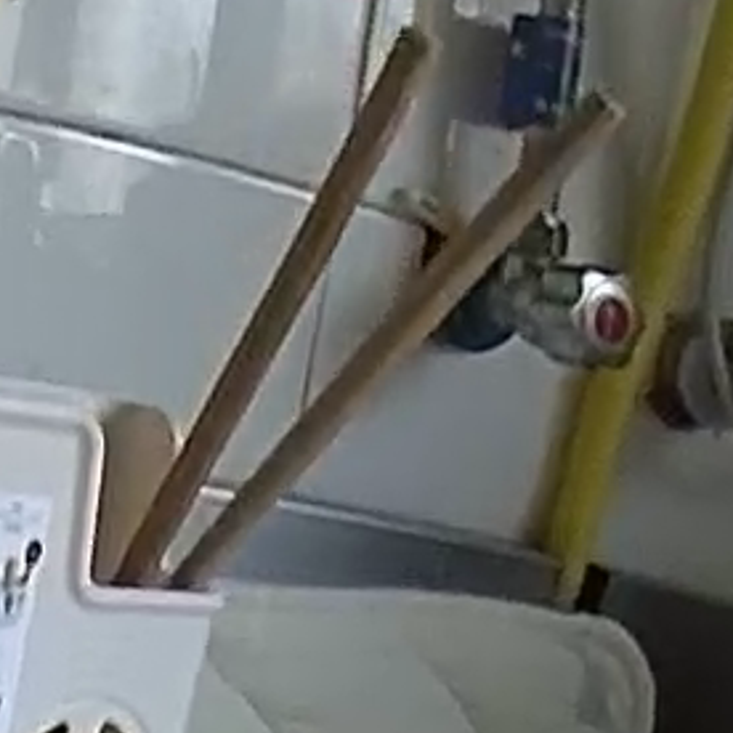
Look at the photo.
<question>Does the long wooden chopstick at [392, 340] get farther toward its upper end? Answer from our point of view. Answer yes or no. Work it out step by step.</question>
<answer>Ends: upper [609, 99]; lower [175, 590]
Axis, lower to upper (right, down, forward): (0.62, -0.73, -0.28)
Result: No.</answer>
